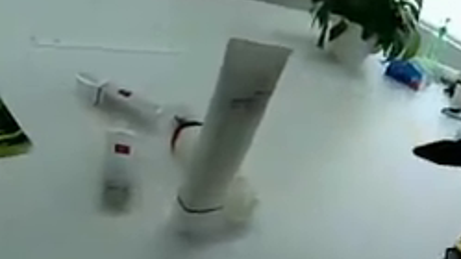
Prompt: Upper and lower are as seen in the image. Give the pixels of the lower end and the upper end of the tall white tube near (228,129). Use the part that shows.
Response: (190,219) and (265,39)

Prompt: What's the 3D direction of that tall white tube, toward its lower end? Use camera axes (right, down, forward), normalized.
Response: [-0.34, 0.83, 0.44]

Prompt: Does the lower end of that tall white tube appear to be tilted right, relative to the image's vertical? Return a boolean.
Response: False

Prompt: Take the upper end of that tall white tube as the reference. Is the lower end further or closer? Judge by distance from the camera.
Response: Further.

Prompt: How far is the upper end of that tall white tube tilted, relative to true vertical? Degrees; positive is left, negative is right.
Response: 0

